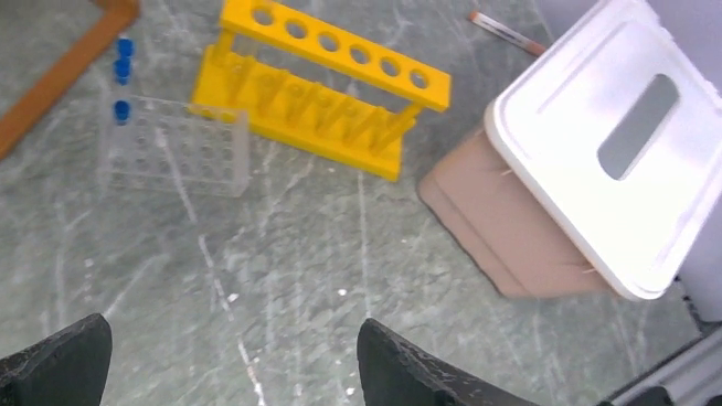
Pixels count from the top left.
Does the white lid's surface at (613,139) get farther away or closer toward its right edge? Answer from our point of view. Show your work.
Normal (right, down, forward): [0.45, -0.38, -0.80]
Result: Farther away

